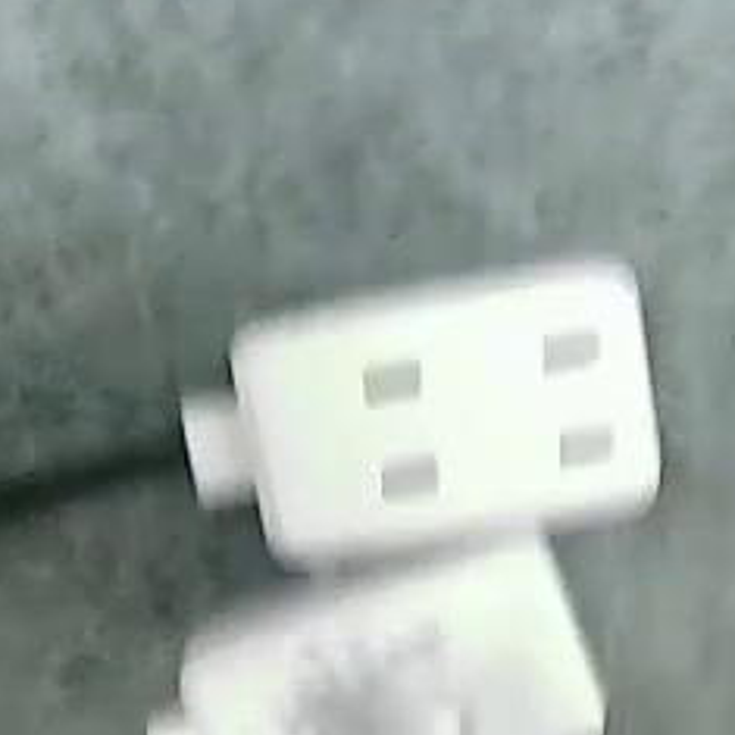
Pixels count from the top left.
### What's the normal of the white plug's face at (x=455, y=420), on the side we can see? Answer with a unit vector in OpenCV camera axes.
[0.07, 0.10, -0.99]

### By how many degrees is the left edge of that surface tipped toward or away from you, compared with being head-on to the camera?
Toward me by 7°

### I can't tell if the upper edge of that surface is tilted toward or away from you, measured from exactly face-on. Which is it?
Toward me

